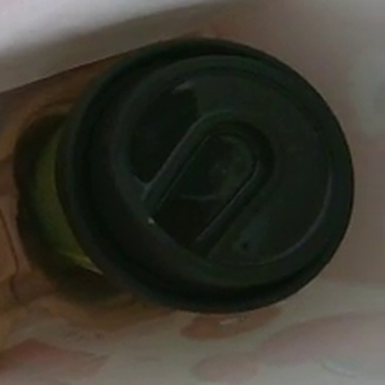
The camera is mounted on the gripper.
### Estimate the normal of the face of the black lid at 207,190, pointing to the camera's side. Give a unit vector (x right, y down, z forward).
(0.32, 0.04, -0.94)

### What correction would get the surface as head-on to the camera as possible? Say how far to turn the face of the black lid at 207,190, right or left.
Turn it 20° left.

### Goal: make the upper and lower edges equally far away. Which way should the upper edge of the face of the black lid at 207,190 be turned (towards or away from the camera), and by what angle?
Turn it 2° away from the camera.

